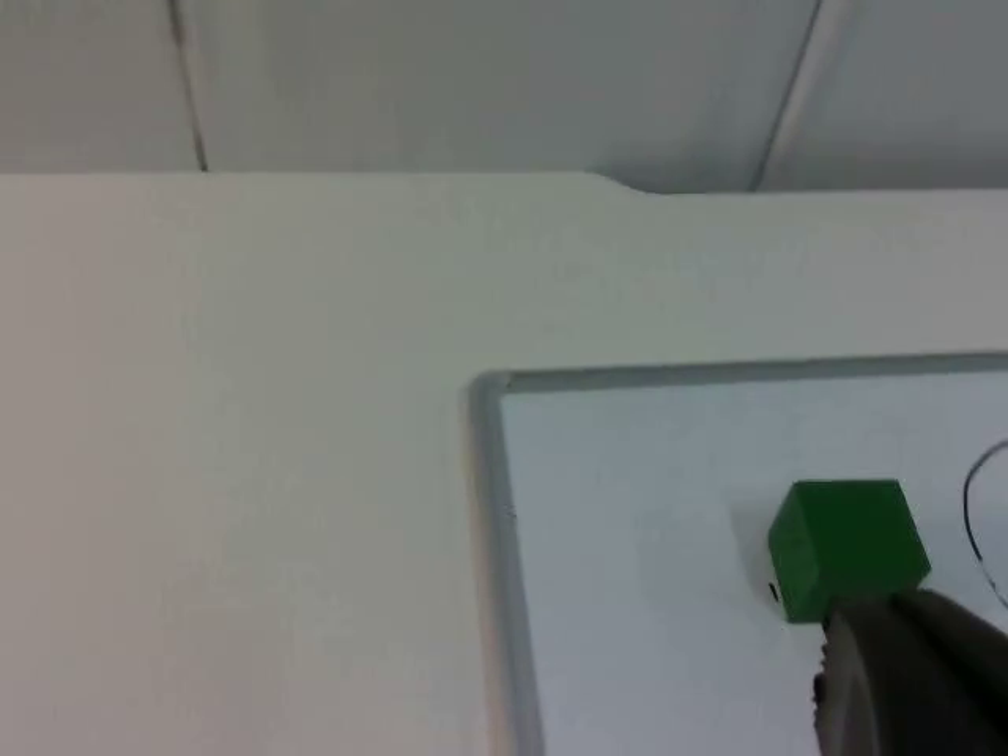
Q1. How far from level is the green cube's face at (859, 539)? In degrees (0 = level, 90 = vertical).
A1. 7 deg

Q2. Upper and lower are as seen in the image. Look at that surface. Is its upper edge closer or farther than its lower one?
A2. farther

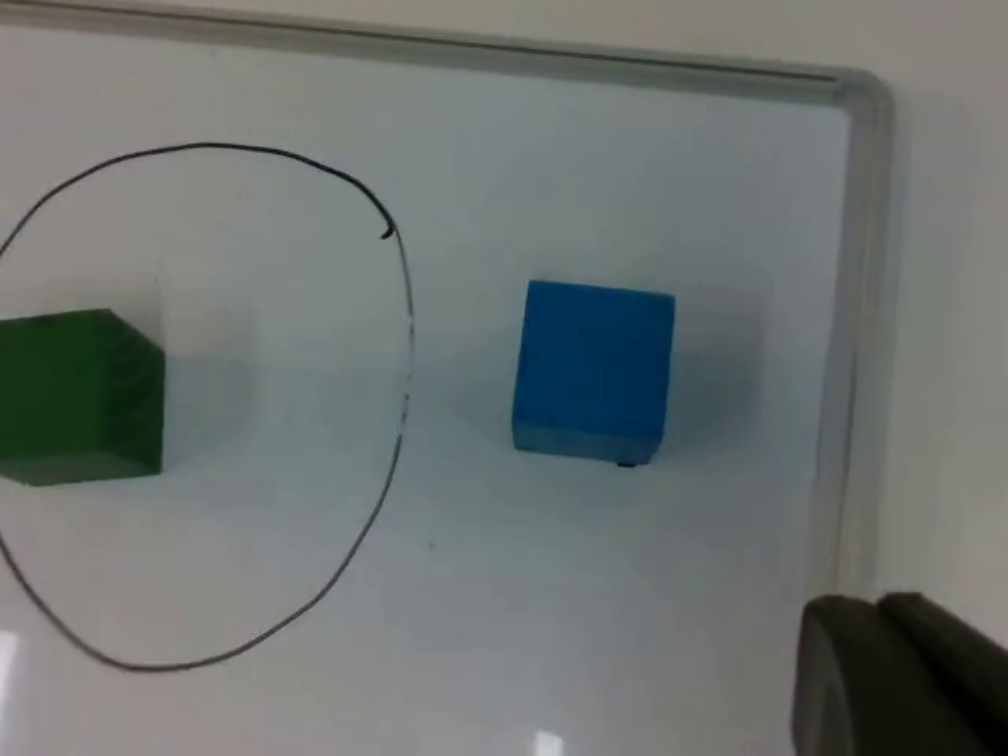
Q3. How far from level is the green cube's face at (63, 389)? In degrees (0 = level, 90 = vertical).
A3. 1 deg

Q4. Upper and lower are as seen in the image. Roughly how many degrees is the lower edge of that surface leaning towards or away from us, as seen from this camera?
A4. 17 deg towards us

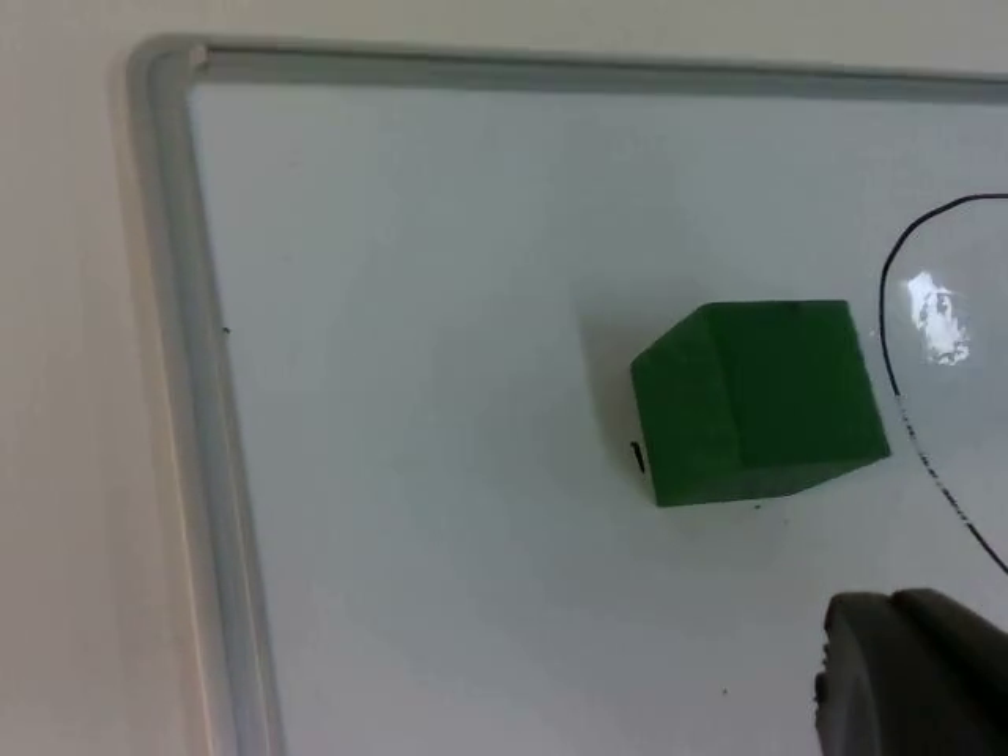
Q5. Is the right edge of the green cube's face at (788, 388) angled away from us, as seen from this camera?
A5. yep

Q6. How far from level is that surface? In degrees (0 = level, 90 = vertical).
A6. 4 deg

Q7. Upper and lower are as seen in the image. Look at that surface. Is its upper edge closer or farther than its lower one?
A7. farther

